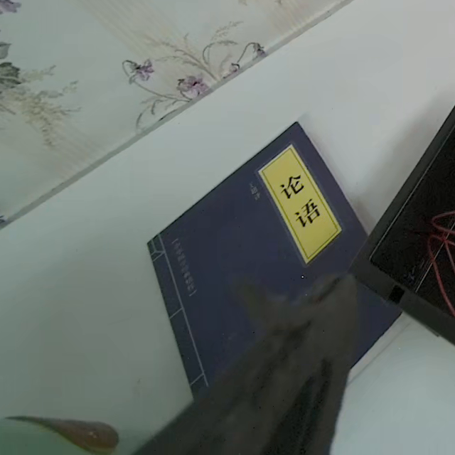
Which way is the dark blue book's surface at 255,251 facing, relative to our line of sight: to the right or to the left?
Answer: to the left
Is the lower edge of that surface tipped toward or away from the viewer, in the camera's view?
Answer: toward the viewer
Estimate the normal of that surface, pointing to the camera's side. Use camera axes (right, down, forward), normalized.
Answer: [-0.57, -0.35, -0.74]
